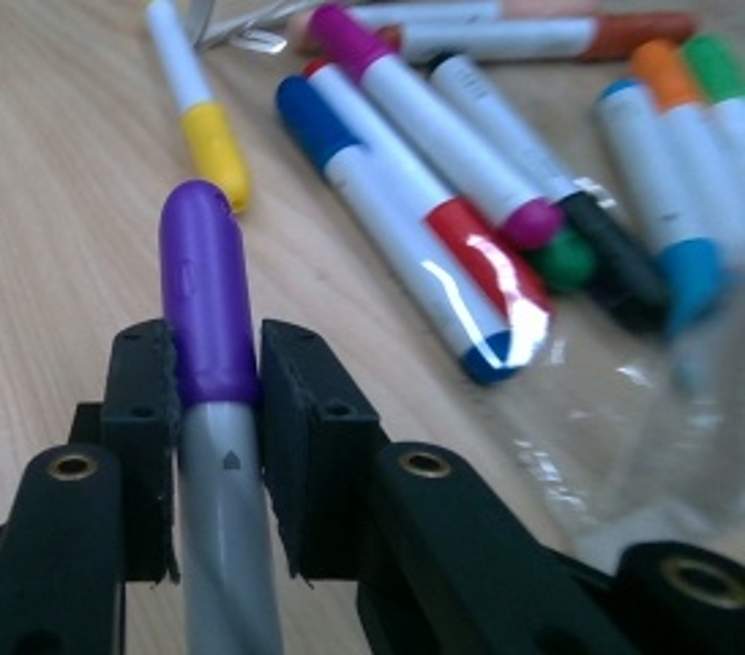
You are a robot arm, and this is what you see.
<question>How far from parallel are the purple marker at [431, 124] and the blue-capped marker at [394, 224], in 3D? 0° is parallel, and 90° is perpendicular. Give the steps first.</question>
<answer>Ends: left [316, 10]; right [549, 242]
Axis, right to left (right, down, forward): [-0.49, -0.76, 0.43]
Other ends: upper [282, 83]; lower [511, 374]
Other axis, lower to upper: [-0.49, -0.78, 0.39]
Result: 2 degrees.</answer>
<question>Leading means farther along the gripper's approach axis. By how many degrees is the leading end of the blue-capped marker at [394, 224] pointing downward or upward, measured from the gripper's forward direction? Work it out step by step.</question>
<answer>Ends: upper [282, 83]; lower [511, 374]
Axis, lower to upper (right, down, forward): [-0.49, -0.78, 0.39]
Fingers: [-0.32, -0.29, 0.90]
Result: Up by 38 degrees.</answer>
